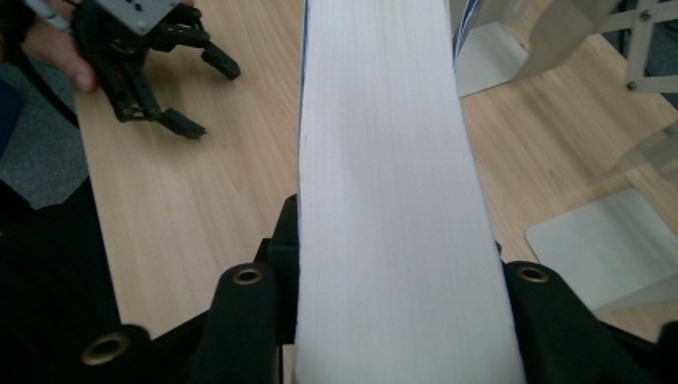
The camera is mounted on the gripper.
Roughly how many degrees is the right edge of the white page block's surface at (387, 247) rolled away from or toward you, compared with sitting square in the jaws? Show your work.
Normal (right, down, forward): x=-0.01, y=-0.43, z=-0.90
Line between the fingertips: x=1.00, y=0.01, z=0.01
Result: 1° toward me.
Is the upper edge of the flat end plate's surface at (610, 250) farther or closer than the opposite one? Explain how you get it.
Normal (right, down, forward): x=0.04, y=-0.40, z=-0.92
Result: Farther.
